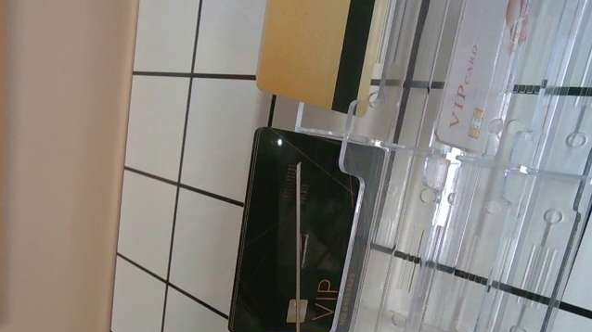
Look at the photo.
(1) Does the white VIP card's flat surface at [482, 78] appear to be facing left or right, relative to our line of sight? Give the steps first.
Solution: Normal (right, down, forward): [-0.59, -0.07, -0.80]
Result: Left
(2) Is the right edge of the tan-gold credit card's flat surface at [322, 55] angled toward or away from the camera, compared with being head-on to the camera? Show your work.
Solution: Normal (right, down, forward): [0.57, 0.12, -0.81]
Result: Away from the camera
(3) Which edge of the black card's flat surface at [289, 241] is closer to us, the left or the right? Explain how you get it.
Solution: Normal (right, down, forward): [0.21, 0.06, -0.98]
Result: The left edge
